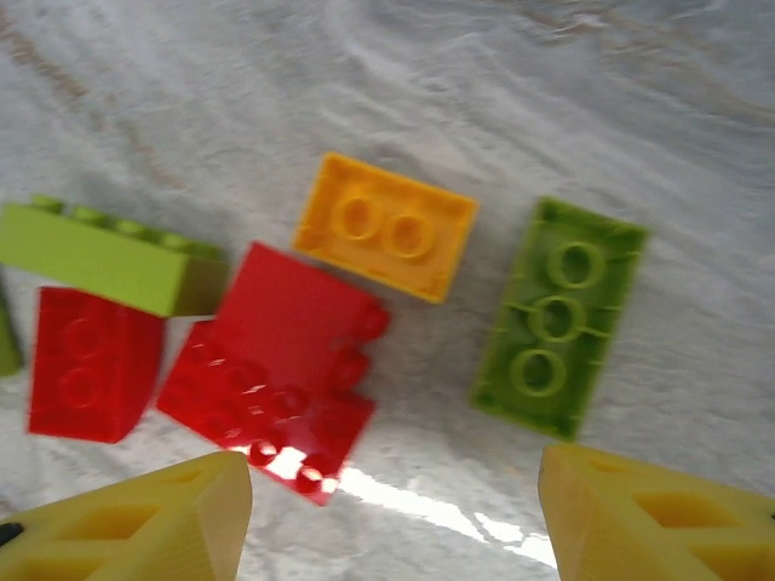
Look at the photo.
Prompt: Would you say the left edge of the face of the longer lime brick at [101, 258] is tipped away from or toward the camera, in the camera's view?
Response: Away

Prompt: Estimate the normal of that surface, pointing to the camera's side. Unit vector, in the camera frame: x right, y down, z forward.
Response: (-0.13, -0.04, -0.99)

